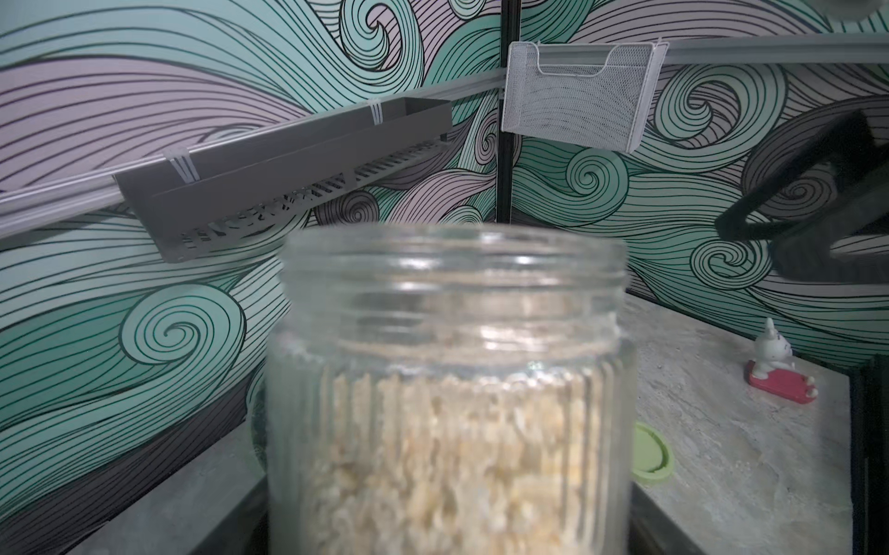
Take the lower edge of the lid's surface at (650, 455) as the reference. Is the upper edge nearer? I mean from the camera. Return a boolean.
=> False
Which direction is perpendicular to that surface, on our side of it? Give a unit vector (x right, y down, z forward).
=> x=-0.10, y=-0.82, z=-0.56
